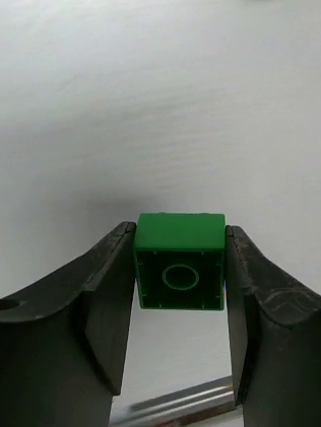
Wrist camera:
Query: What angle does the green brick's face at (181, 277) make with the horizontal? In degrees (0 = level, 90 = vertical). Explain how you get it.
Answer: Normal (right, down, forward): [-0.12, 0.59, -0.80]
Up: [0.18, 0.38, -0.91]
Result: 22°
